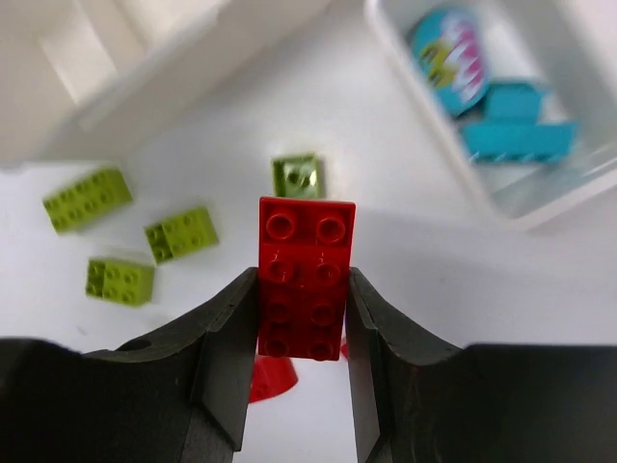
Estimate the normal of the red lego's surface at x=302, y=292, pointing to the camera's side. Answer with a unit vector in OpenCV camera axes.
(-0.07, 0.28, -0.96)

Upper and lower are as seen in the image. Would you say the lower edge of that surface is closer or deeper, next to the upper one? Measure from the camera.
deeper

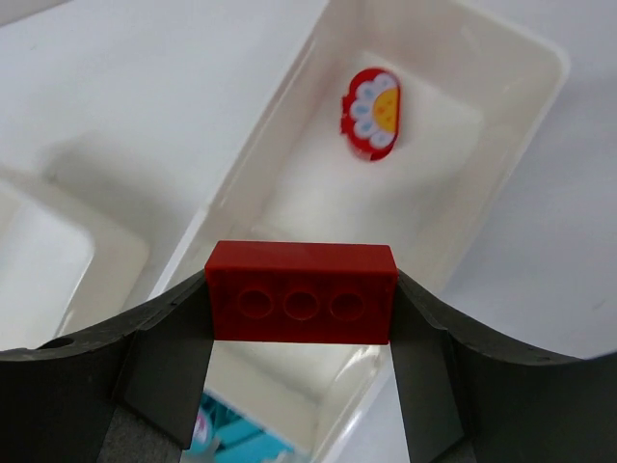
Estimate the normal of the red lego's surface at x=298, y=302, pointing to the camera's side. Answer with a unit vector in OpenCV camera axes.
(-0.04, 0.41, -0.91)

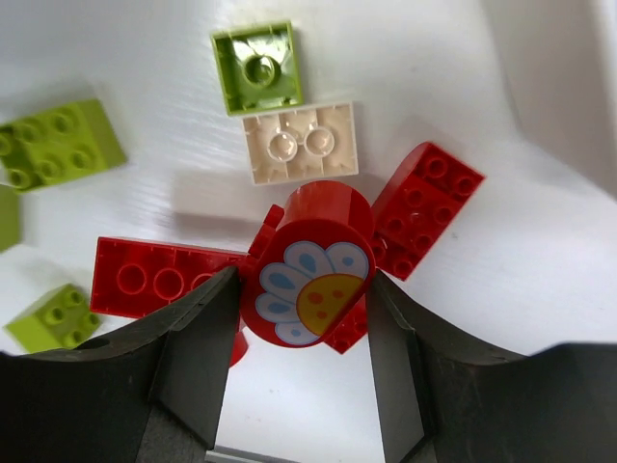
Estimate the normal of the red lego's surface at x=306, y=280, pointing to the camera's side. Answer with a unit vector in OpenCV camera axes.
(-0.07, 0.51, -0.86)

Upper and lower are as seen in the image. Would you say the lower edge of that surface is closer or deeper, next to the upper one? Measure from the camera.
deeper

